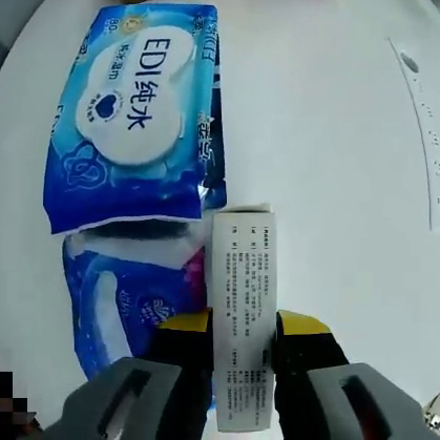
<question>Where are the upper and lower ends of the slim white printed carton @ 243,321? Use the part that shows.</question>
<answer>244,207 and 242,432</answer>
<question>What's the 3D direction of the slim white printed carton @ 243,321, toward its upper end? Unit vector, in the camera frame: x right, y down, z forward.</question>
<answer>[0.03, -0.98, 0.21]</answer>
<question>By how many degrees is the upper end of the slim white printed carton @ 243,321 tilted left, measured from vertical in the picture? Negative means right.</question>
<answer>0</answer>
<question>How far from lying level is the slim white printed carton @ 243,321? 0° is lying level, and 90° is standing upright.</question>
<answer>13°.</answer>
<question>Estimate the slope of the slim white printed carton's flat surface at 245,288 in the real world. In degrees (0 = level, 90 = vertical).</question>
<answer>16°.</answer>
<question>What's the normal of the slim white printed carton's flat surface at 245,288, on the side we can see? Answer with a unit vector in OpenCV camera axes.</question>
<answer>[-0.04, -0.24, -0.97]</answer>
